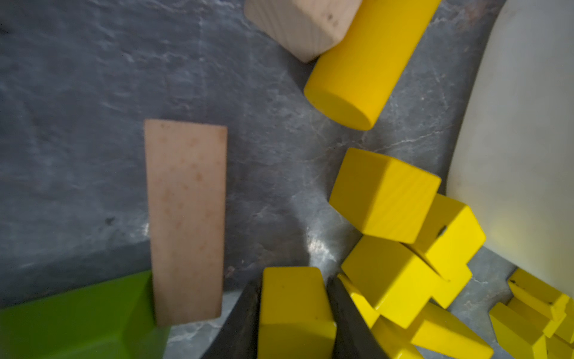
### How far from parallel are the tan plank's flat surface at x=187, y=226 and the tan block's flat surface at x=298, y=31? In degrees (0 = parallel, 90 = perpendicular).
88 deg

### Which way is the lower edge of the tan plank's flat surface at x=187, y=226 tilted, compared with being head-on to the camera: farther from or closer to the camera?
farther

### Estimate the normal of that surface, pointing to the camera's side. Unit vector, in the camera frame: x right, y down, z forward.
[0.27, 0.27, -0.93]

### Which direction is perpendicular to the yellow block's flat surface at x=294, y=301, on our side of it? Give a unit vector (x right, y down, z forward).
[0.03, -0.97, -0.25]

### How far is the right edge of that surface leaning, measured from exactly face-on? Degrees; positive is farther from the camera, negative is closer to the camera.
4

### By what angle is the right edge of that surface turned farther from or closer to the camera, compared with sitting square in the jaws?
farther by 2 deg

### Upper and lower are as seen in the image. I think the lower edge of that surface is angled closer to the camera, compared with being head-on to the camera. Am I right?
yes

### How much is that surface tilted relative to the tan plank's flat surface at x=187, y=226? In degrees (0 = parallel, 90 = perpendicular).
89 deg

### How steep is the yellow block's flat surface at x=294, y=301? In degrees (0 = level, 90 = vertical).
89 deg

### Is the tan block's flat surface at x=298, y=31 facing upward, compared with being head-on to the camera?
no

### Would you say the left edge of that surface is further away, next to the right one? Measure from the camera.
yes

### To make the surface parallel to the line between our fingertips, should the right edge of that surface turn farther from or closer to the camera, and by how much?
turn it farther from the camera by 29 deg

